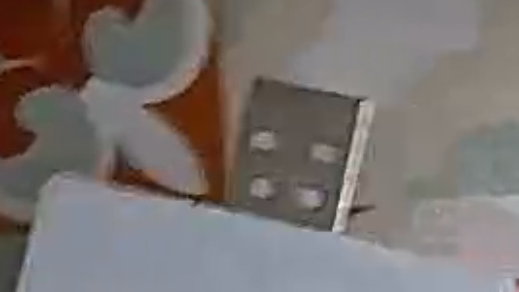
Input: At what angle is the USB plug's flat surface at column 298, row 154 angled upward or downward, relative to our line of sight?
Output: 12° upward
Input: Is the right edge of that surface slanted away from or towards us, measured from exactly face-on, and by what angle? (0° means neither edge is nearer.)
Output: 2° towards us
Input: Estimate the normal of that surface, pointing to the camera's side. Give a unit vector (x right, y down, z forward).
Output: x=-0.06, y=-0.22, z=-0.97
